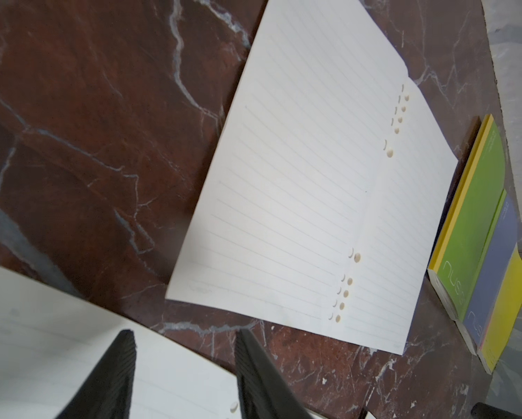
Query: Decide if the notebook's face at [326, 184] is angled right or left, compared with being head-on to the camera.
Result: Right.
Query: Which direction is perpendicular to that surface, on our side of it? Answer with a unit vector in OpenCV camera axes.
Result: (0.70, 0.11, -0.71)
